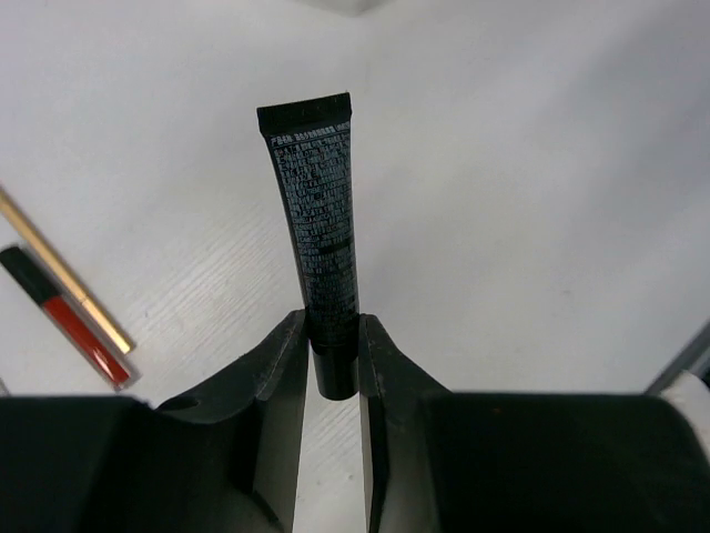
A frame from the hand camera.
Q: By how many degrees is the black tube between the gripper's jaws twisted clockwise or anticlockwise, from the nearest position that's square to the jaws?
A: 5° anticlockwise.
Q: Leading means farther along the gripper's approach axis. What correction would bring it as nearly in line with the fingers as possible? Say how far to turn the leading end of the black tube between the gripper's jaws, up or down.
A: Turn it 67° down.
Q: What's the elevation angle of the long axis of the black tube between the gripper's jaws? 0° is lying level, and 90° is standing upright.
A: 29°.
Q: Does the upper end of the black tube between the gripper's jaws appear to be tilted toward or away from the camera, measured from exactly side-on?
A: Toward.
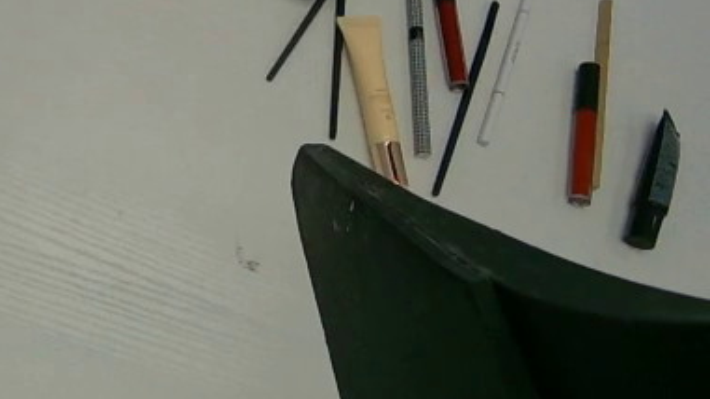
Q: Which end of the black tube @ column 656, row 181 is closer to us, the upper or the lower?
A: Lower.
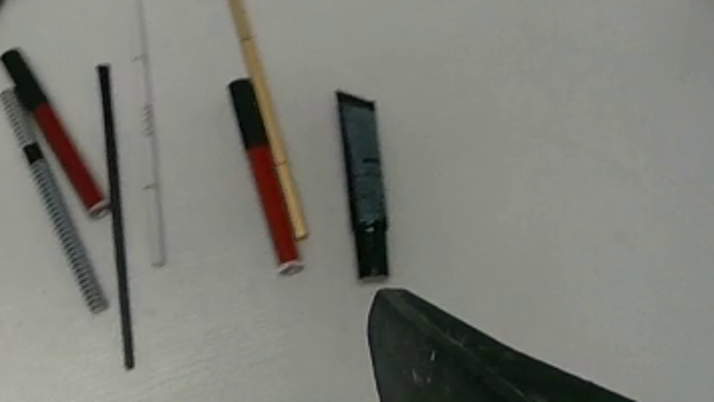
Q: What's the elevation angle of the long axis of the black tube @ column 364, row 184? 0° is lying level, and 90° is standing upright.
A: 0°.
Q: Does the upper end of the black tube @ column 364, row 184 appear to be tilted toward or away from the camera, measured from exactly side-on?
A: Away.
